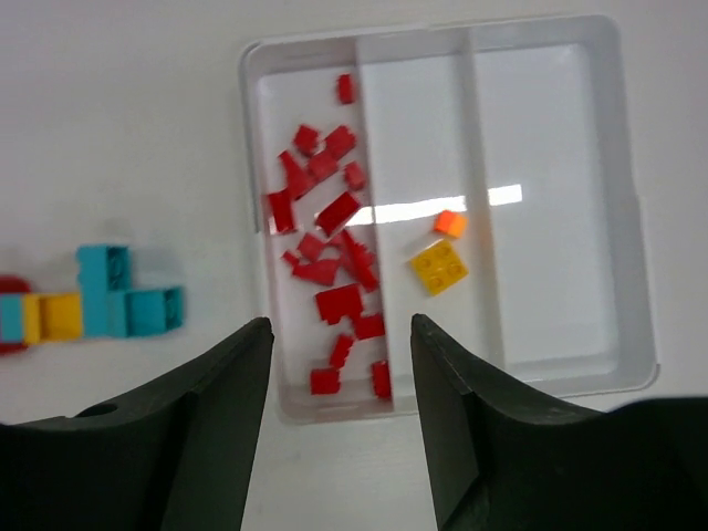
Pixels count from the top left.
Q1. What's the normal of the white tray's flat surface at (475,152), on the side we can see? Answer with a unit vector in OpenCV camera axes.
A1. (0.01, -0.01, -1.00)

